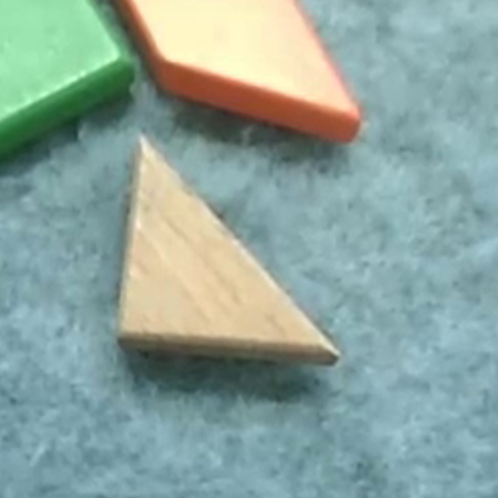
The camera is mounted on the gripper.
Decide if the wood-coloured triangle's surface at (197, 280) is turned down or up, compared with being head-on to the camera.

Up.

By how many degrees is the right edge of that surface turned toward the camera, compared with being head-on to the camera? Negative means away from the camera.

-4

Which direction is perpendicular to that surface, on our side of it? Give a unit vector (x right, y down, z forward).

[0.11, -0.40, -0.91]

